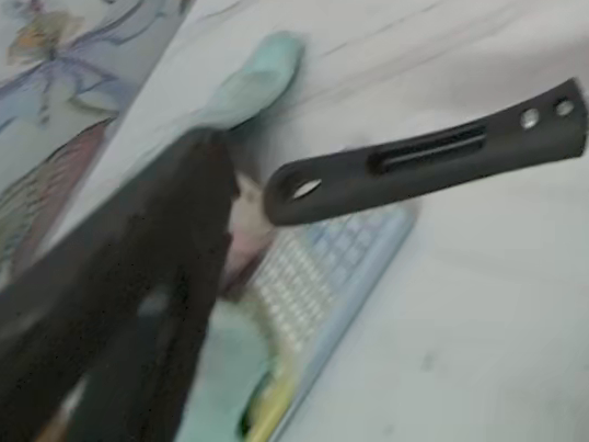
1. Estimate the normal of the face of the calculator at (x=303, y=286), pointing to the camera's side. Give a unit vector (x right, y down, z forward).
x=-0.67, y=-0.33, z=-0.67
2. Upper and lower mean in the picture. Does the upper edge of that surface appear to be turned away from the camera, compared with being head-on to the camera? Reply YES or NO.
YES
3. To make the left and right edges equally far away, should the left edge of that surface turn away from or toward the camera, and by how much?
turn it 44 deg toward the camera
